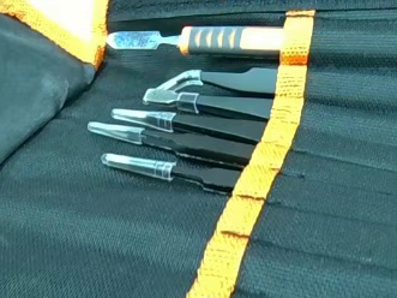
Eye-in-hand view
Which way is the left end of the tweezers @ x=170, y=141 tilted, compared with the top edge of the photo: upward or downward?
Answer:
upward
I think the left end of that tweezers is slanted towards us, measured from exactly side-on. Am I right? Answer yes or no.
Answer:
no
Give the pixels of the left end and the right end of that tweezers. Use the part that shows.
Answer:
x=87, y=126 and x=251, y=157
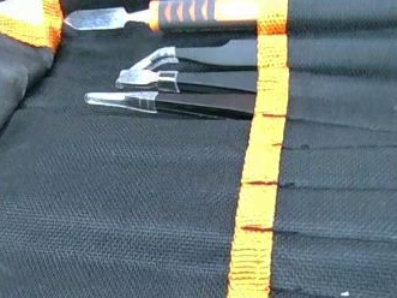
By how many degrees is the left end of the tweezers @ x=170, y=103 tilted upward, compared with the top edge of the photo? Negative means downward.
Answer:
4
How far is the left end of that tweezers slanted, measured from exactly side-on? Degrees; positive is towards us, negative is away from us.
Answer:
-16
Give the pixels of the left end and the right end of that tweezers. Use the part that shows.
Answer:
x=85, y=98 and x=254, y=108
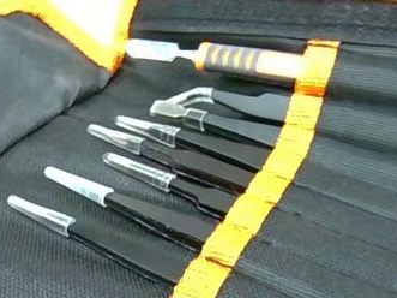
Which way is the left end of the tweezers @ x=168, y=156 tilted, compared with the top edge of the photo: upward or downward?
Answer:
upward
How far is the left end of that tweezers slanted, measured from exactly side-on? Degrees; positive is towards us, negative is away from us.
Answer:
-28
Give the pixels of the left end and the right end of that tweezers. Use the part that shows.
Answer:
x=87, y=129 and x=249, y=184
